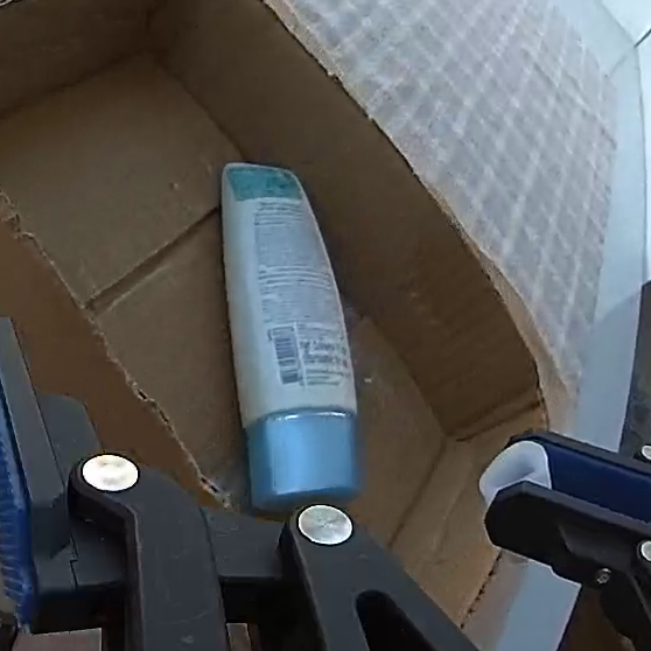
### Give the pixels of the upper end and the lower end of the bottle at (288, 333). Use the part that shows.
(256, 157) and (306, 509)

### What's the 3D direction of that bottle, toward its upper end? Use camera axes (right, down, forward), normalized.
[-0.19, -0.88, 0.43]

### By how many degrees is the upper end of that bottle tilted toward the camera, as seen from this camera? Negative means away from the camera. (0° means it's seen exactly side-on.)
-27

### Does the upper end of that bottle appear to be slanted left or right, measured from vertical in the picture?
Left.

